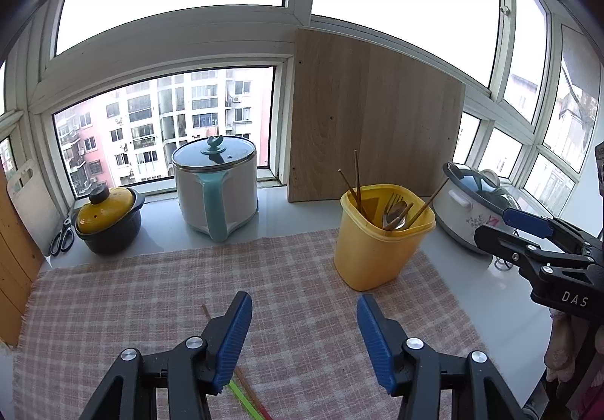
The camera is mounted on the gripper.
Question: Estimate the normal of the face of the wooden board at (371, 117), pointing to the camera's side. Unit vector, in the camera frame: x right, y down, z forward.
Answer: [0.28, 0.45, -0.85]

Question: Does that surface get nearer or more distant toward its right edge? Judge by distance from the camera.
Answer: more distant

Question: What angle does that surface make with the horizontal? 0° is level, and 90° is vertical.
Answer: 81°

